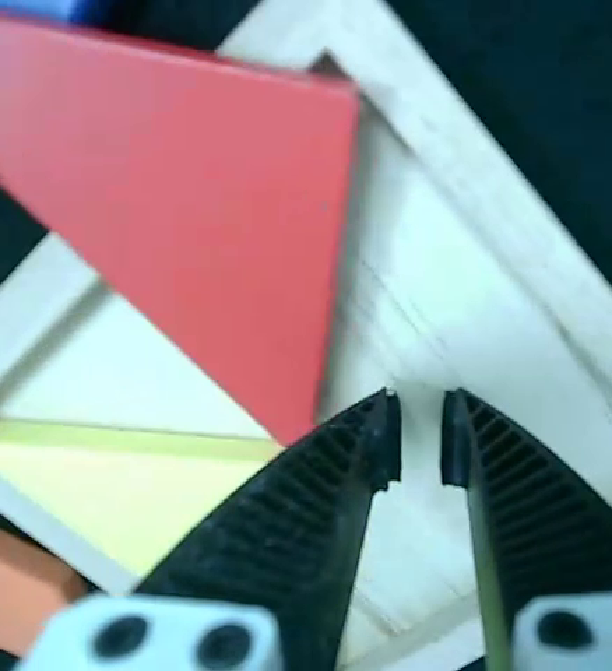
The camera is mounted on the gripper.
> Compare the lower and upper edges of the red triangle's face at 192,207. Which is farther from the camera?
Lower.
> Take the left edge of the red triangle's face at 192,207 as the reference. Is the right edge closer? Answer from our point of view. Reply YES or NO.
YES
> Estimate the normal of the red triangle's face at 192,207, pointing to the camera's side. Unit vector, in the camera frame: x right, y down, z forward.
x=-0.20, y=0.47, z=-0.86
